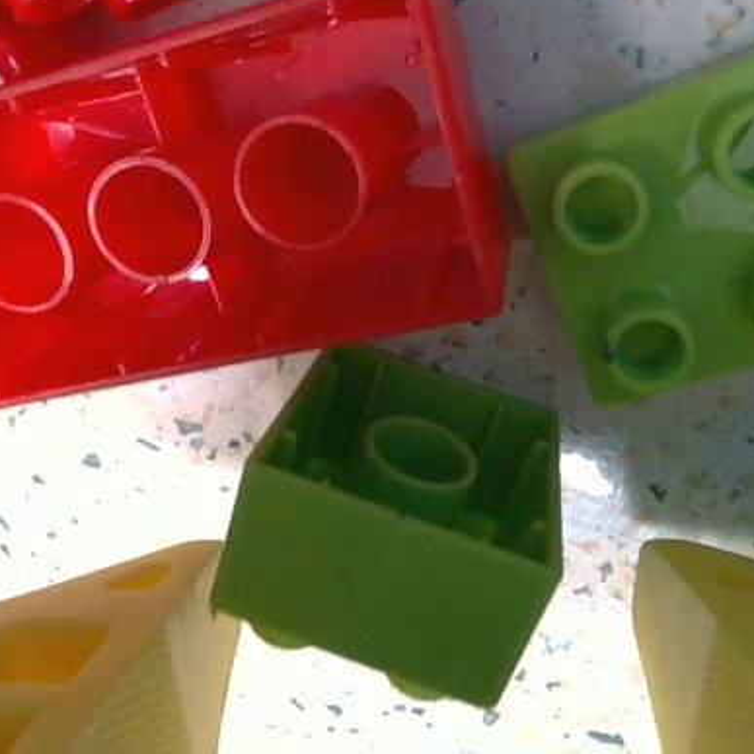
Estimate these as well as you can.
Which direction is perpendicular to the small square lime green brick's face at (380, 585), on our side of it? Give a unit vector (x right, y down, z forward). (-0.18, 0.34, -0.92)
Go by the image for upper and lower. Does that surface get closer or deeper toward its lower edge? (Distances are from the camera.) Deeper
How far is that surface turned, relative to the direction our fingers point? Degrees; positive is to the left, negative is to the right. 7
